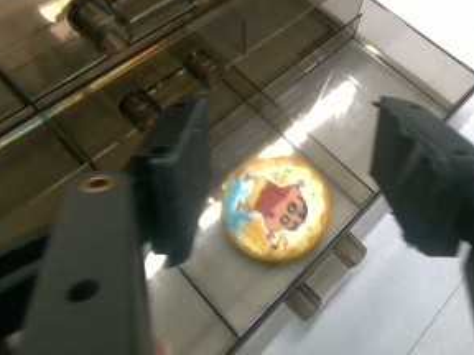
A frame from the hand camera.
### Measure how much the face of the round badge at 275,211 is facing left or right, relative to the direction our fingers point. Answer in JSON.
{"direction": "right", "degrees": 6}

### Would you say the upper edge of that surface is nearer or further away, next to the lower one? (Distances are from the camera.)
further away

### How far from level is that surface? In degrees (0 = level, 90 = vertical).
0°

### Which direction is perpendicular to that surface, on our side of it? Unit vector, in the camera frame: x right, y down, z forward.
x=0.00, y=-0.40, z=-0.92

